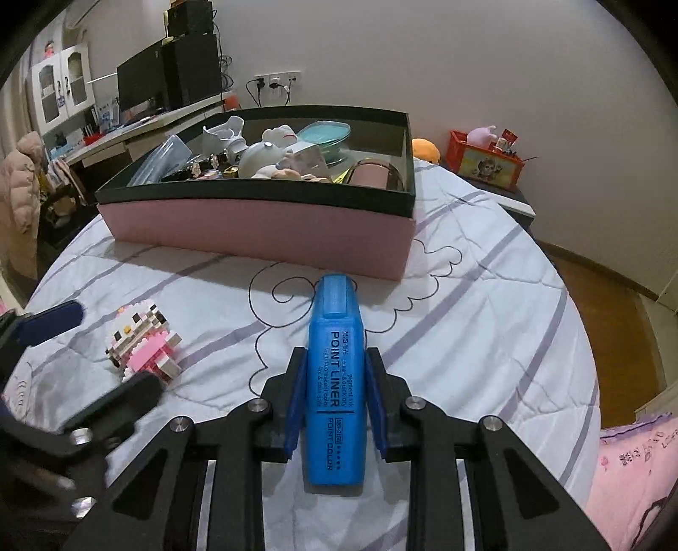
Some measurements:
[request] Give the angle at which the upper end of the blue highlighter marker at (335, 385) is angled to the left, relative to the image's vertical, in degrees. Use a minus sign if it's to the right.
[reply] 0
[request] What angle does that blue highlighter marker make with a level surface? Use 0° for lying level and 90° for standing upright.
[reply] 8°
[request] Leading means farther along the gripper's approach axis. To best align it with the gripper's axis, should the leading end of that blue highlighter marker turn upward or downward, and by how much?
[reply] turn it 43° down
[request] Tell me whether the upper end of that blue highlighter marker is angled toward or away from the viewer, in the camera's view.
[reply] away
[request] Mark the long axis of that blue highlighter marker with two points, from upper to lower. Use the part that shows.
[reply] (335, 274) and (335, 493)
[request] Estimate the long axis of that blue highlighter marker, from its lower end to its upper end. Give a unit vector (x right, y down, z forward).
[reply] x=-0.01, y=-0.82, z=0.58
